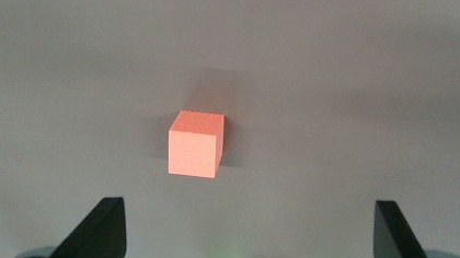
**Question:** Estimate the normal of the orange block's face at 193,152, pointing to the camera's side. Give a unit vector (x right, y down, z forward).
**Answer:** [-0.14, 0.44, -0.89]

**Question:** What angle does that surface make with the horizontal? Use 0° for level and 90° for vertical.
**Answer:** 3 degrees

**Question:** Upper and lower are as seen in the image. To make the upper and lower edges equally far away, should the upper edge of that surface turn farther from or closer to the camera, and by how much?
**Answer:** turn it farther from the camera by 30 degrees

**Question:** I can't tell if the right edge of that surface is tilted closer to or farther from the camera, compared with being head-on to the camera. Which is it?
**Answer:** closer to the camera

